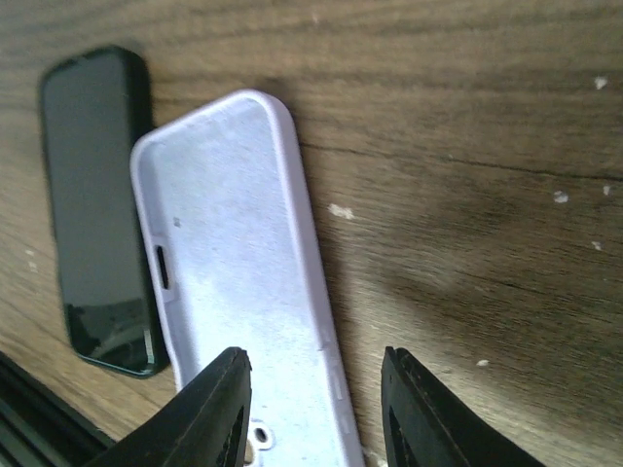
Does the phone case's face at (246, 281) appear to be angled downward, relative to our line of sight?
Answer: Yes
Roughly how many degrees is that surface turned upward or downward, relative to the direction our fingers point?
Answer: 17° up
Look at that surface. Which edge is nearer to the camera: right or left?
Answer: Right
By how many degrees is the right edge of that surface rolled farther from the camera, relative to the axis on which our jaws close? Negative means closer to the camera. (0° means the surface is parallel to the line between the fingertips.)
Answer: -31
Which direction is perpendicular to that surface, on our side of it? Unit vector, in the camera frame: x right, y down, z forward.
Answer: x=-0.53, y=0.12, z=-0.84
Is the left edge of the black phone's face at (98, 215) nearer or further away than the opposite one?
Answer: Further away
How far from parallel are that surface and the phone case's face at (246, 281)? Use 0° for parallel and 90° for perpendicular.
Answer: 2°
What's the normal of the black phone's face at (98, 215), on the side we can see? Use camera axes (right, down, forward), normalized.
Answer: x=-0.49, y=0.11, z=-0.86
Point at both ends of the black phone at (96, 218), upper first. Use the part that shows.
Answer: (76, 41) and (117, 383)
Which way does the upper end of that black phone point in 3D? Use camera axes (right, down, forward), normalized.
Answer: x=-0.07, y=-0.99, z=-0.09
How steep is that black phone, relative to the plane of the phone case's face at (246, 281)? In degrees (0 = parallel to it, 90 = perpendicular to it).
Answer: 0°
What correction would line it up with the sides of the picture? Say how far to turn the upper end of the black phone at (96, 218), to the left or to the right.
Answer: Turn it 7° right
